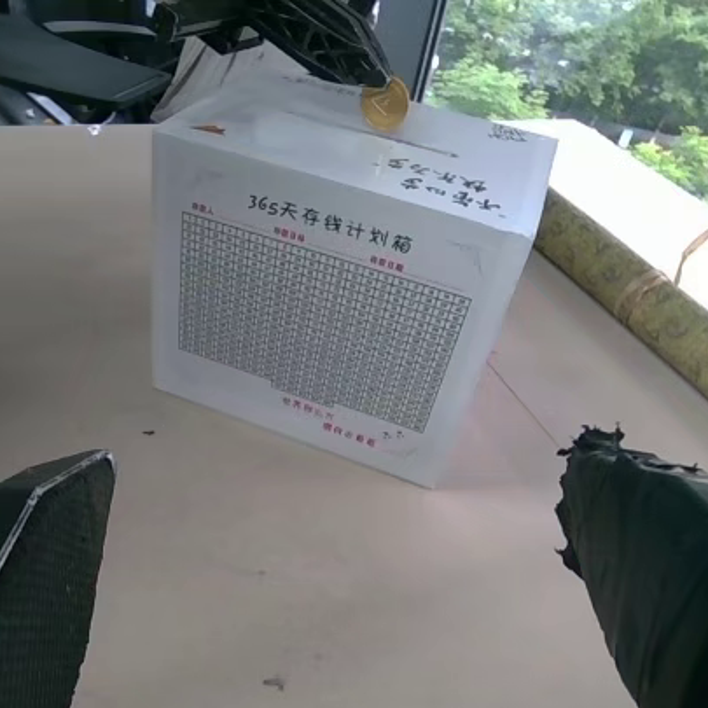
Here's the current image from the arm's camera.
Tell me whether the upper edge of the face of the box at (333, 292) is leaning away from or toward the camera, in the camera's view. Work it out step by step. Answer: Normal (right, down, forward): x=-0.26, y=0.48, z=-0.84
Result: toward the camera
